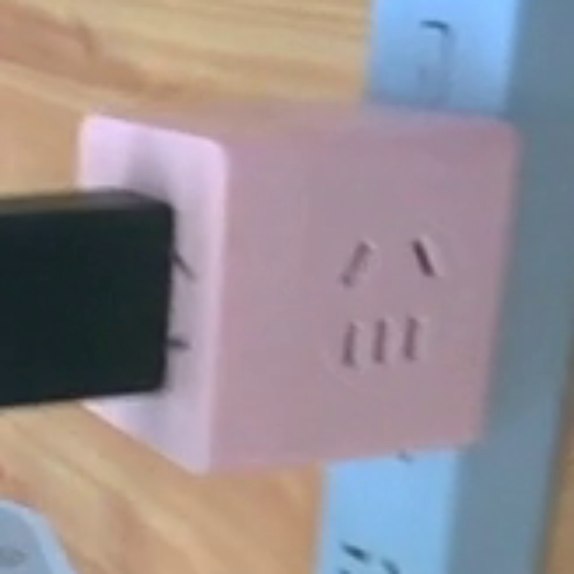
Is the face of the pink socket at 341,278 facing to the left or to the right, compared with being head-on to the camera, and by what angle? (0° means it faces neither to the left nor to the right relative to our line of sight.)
33 degrees right
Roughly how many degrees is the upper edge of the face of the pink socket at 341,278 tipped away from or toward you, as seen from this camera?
12 degrees toward
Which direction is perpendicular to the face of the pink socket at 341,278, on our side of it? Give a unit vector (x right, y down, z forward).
(0.50, 0.18, -0.84)
